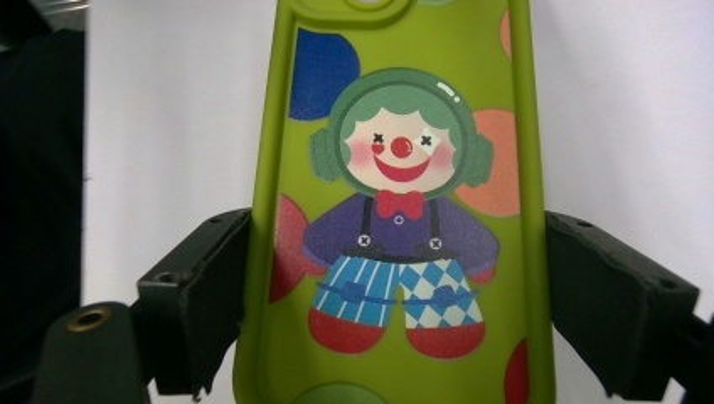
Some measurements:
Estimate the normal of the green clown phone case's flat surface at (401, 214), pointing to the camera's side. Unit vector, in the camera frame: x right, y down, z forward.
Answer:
[-0.04, -0.19, -0.98]
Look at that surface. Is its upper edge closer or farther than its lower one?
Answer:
Farther.
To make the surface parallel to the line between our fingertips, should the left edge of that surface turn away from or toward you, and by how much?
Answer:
Turn it 3 degrees toward me.
